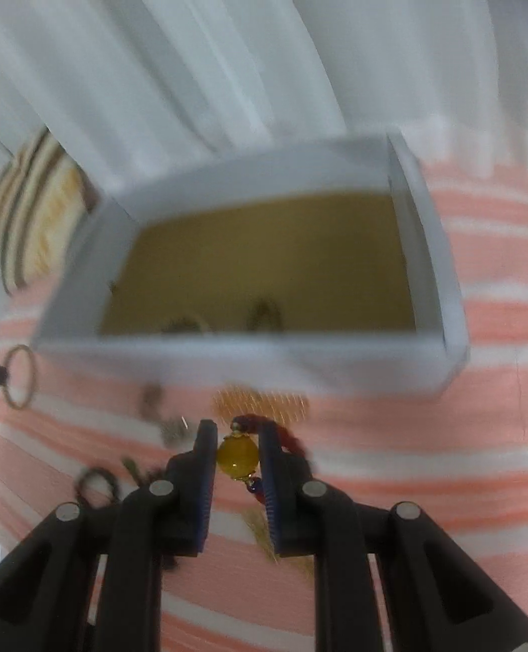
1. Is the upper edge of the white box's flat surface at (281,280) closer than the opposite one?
Nope
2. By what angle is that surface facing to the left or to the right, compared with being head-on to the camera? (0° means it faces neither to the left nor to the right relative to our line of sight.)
Left by 18°
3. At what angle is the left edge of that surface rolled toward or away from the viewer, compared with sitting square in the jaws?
Away by 21°
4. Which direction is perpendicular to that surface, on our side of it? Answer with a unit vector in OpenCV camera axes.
x=-0.29, y=-0.48, z=-0.83
